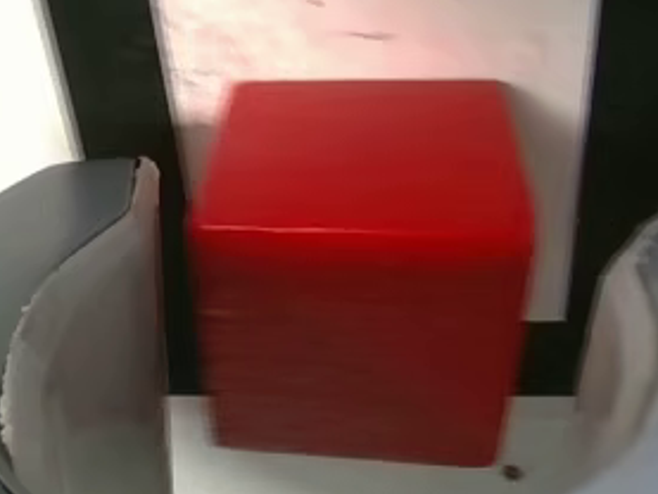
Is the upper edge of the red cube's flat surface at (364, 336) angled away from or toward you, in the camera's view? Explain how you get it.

Normal (right, down, forward): (-0.06, 0.56, -0.82)
Result: Toward.

